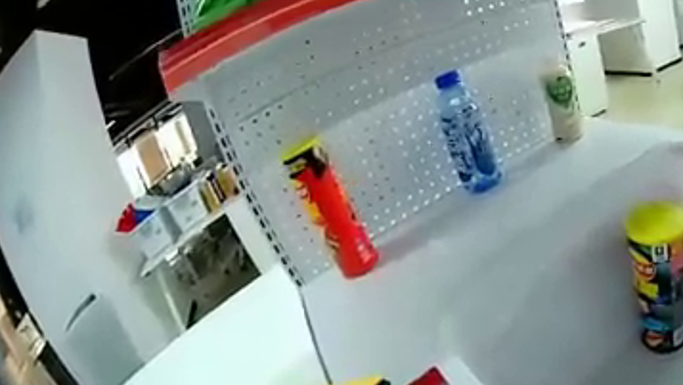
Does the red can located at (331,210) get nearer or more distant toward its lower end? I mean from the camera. More distant.
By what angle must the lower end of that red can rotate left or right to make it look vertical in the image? Turn it 28 deg left.
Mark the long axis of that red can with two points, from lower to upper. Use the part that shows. (367,272) and (300,145)
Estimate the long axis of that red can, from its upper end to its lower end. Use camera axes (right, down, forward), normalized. (0.46, 0.85, 0.28)
